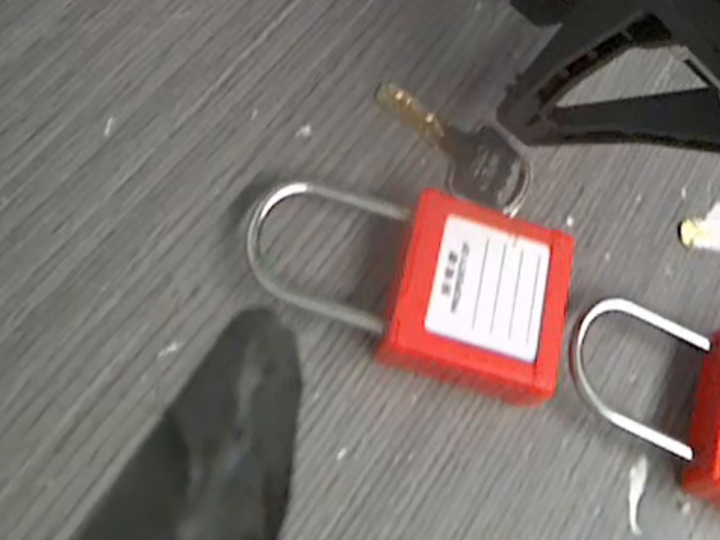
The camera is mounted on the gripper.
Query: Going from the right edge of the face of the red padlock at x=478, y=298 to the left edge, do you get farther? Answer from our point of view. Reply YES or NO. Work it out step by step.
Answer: Normal (right, down, forward): [0.17, -0.21, -0.96]
Result: NO
